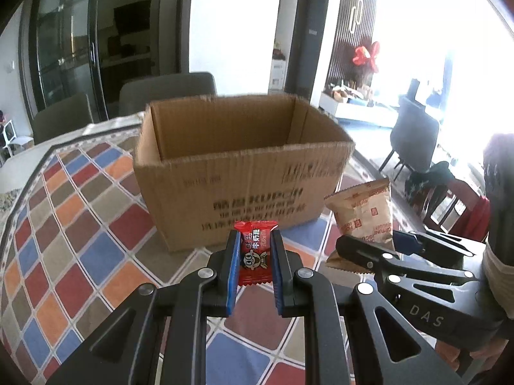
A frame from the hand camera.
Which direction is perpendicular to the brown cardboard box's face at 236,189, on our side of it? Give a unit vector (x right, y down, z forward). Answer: x=0.31, y=0.72, z=-0.62
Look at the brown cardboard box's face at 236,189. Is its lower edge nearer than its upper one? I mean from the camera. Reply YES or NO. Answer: NO
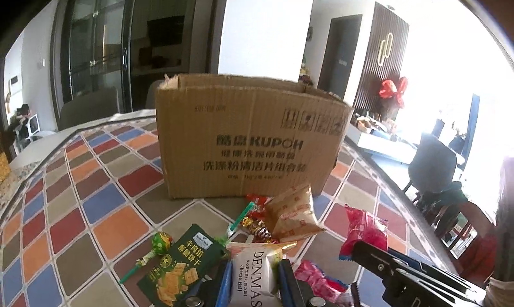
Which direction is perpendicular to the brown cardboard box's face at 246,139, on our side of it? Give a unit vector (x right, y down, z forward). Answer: x=0.17, y=0.50, z=-0.85
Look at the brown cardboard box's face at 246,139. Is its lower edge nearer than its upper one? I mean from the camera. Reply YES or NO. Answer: NO
